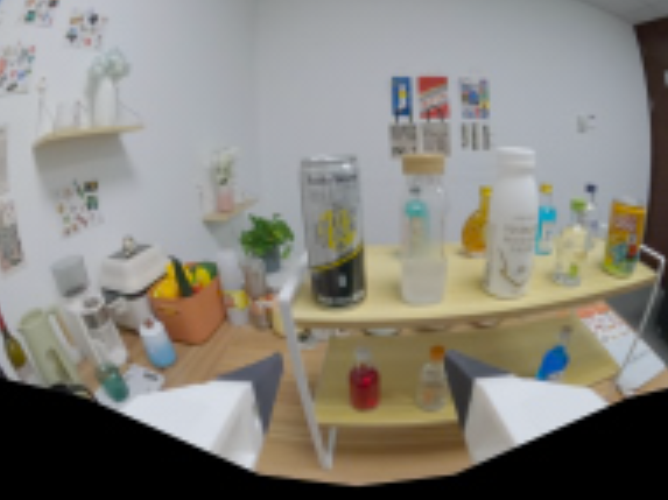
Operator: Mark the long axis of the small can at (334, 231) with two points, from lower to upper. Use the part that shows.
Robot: (342, 306) and (328, 156)
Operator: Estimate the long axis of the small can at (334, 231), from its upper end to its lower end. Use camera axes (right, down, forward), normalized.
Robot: (0.09, 0.93, 0.36)
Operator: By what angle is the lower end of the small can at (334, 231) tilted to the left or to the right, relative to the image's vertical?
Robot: 5 deg right
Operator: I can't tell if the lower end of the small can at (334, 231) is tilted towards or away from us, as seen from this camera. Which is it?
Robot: Away
